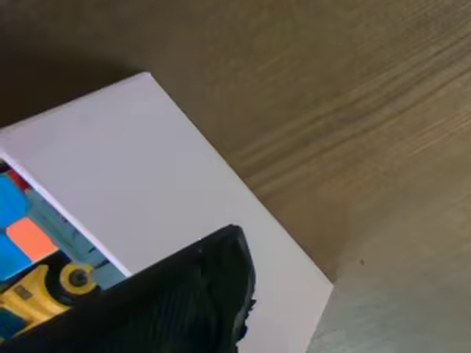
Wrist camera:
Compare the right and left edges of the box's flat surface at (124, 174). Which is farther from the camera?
the right edge

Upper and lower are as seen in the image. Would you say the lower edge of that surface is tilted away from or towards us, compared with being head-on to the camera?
towards us

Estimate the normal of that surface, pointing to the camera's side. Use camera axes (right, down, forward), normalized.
x=0.69, y=-0.43, z=-0.59

